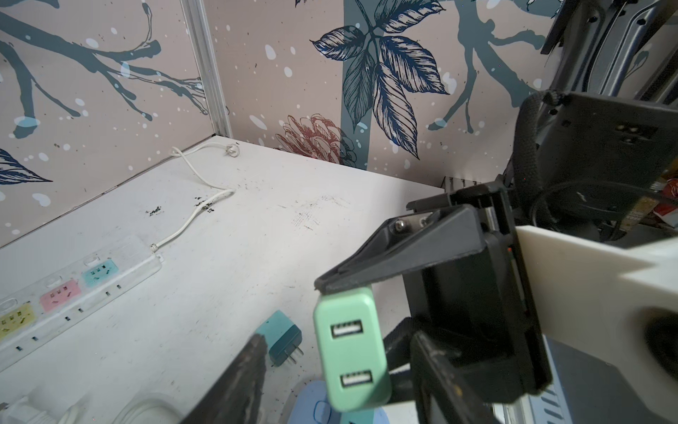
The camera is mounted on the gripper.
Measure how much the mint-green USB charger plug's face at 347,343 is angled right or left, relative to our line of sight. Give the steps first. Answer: Normal (right, down, forward): (-0.07, -0.04, -1.00)
Result: Left by 2°.
